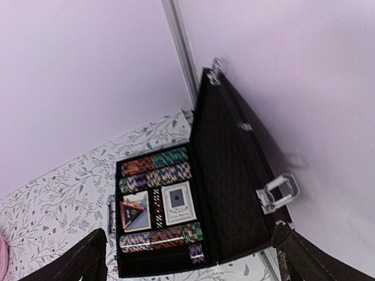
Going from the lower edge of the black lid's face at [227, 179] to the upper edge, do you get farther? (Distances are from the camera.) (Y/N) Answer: N
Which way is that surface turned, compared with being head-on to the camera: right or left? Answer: left
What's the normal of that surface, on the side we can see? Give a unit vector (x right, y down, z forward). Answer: [-0.98, 0.10, -0.18]
